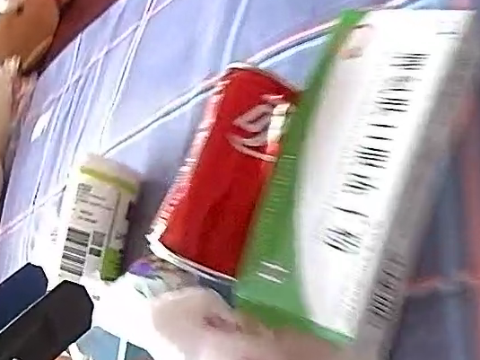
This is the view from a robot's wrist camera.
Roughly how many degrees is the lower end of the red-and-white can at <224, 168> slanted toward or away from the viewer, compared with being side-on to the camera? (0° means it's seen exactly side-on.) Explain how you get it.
Ends: lower <190, 268>; upper <267, 72>
Axis, upper to lower (right, down, forward): [-0.38, 0.92, -0.08]
Result: Toward the viewer by 5°.
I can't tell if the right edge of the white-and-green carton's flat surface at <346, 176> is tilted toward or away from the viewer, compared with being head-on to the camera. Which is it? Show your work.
Normal (right, down, forward): [-0.69, -0.39, -0.61]
Result: Toward the viewer.
